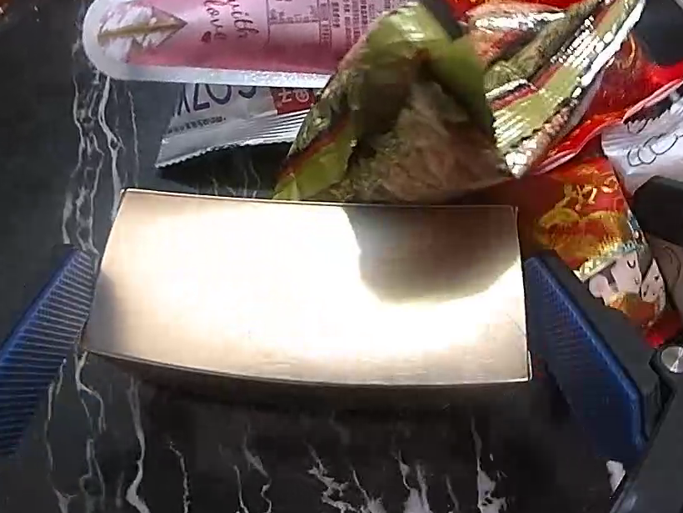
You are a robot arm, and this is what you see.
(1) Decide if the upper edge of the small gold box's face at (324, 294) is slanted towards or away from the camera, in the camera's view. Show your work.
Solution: Normal (right, down, forward): (-0.01, -0.35, -0.94)
Result: away
